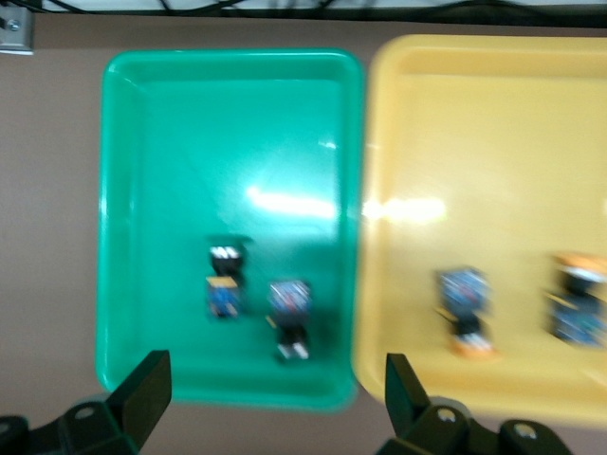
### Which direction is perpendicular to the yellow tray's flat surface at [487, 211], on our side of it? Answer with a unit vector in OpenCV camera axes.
x=-0.09, y=0.01, z=-1.00

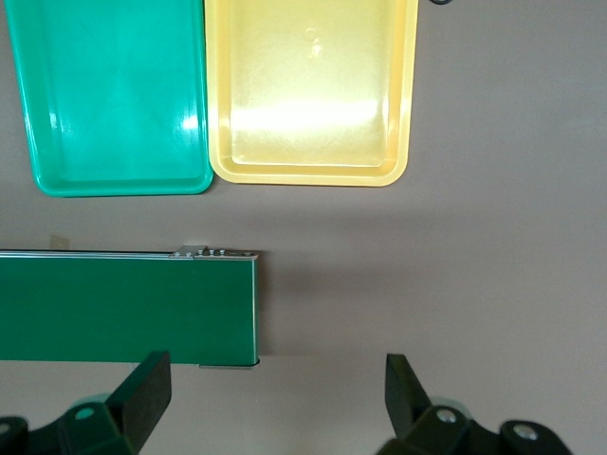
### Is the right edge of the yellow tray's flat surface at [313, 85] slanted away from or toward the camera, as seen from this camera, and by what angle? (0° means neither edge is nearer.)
Toward by 1 deg

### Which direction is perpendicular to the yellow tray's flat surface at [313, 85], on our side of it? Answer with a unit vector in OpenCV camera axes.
x=-0.04, y=0.19, z=-0.98

